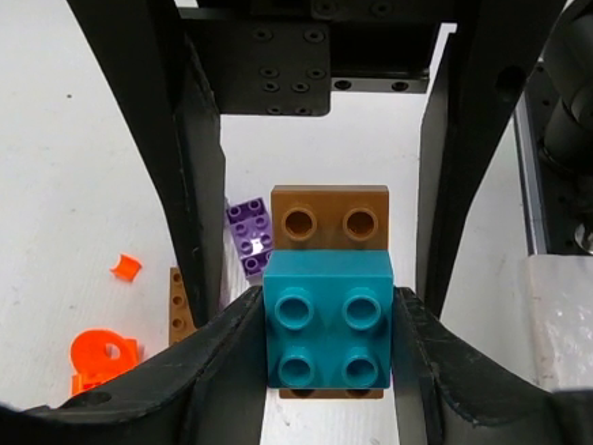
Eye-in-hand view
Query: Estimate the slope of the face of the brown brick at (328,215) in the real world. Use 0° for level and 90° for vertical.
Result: 39°
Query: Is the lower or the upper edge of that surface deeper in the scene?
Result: Lower
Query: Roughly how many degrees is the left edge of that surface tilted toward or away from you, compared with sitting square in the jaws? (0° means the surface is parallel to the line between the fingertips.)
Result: 0°
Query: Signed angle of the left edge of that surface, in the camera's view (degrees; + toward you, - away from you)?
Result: -2
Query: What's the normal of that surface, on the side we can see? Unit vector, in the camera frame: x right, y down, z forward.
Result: [-0.09, 0.18, -0.98]
